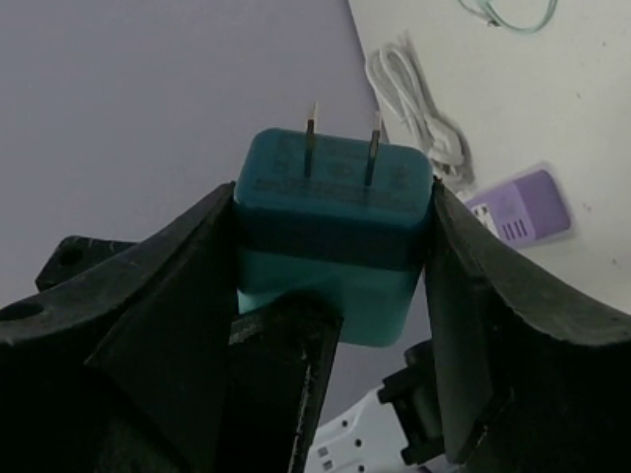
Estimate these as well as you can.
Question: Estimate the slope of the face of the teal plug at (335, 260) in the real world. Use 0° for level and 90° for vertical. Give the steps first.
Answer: Normal (right, down, forward): (-0.11, 0.72, -0.68)
Up: (-0.94, 0.32, -0.16)
Result: 64°

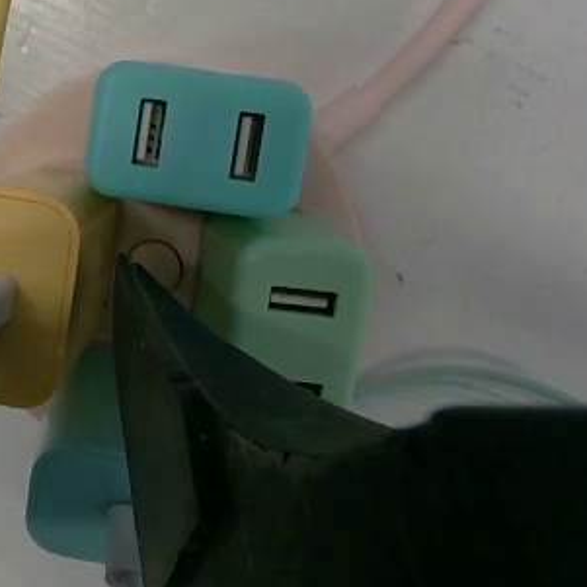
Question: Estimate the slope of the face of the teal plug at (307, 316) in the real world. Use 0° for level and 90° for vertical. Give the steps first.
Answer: Normal (right, down, forward): (0.22, 0.23, -0.95)
Up: (0.21, 0.26, -0.94)
Result: 2°

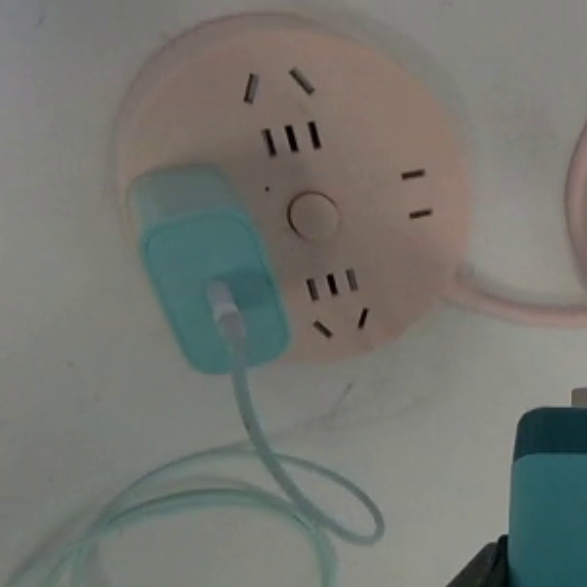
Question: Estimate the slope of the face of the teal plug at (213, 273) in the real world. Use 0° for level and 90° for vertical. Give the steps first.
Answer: Normal (right, down, forward): (0.17, 0.33, -0.93)
Up: (0.18, 0.36, -0.92)
Result: 2°

